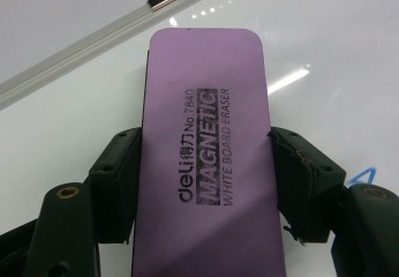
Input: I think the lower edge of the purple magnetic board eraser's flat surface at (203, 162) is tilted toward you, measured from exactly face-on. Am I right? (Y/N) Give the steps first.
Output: Normal (right, down, forward): (0.05, -0.32, -0.94)
Result: Y
